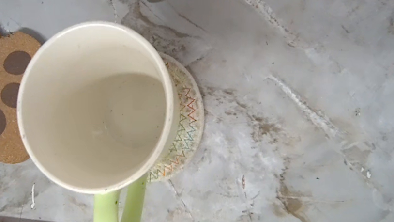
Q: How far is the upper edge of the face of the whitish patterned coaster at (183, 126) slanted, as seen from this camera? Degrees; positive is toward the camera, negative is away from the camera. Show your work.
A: Normal (right, down, forward): x=-0.07, y=-0.06, z=-1.00
Result: -1
